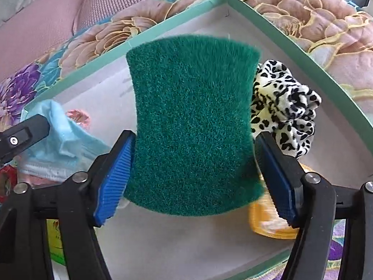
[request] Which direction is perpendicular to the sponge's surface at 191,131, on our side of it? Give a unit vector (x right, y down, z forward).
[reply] [-0.05, 0.03, -1.00]
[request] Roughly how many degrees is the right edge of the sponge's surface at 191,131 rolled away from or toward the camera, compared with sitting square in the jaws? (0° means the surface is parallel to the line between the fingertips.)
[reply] 1 deg toward
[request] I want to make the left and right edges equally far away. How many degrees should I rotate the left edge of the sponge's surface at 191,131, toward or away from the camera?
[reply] Turn it 1 deg toward the camera
